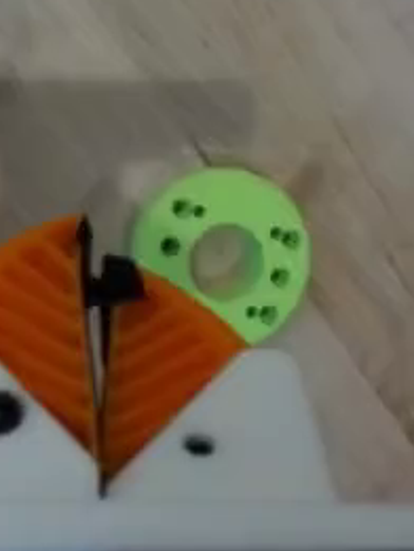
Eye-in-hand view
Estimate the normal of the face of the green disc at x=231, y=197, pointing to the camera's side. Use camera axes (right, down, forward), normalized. x=0.30, y=0.18, z=-0.94
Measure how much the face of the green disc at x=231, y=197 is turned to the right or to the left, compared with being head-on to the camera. To the right by 19°
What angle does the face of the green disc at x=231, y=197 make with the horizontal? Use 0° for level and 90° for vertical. 1°
